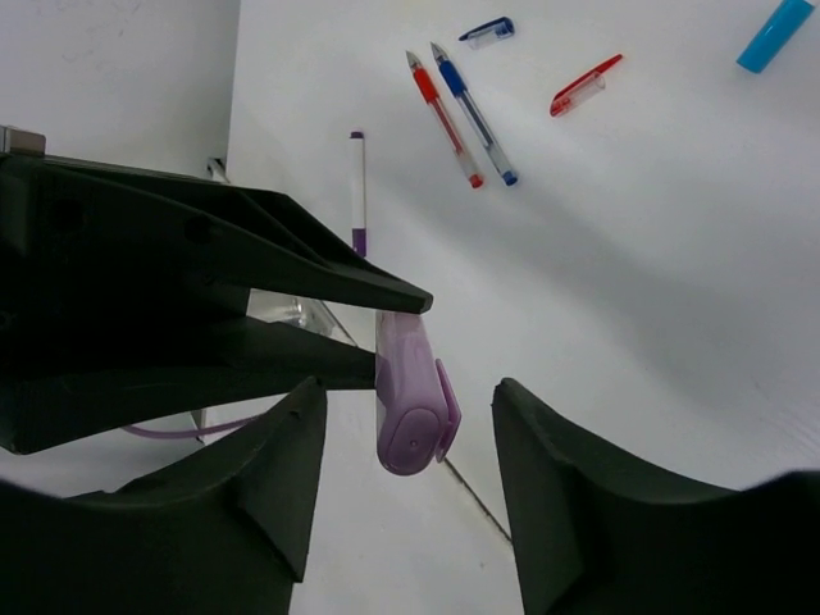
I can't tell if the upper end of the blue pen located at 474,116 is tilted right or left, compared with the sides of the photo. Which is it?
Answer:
left
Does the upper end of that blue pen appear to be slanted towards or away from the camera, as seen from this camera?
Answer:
away
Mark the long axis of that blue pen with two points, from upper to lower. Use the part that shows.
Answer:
432,42 and 513,184
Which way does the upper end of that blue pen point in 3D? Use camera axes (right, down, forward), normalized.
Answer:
[-0.41, -0.88, 0.25]
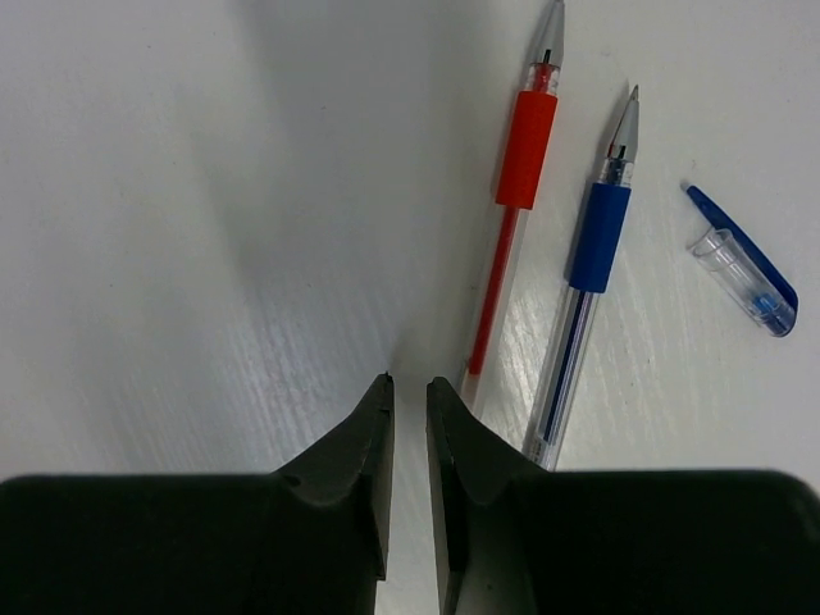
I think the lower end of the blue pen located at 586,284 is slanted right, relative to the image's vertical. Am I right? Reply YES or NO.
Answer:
NO
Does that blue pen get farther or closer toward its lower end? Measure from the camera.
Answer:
farther
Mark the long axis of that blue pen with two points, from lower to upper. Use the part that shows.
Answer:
535,465 and 640,87
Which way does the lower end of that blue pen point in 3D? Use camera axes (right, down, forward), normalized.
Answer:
[-0.16, 0.94, 0.31]
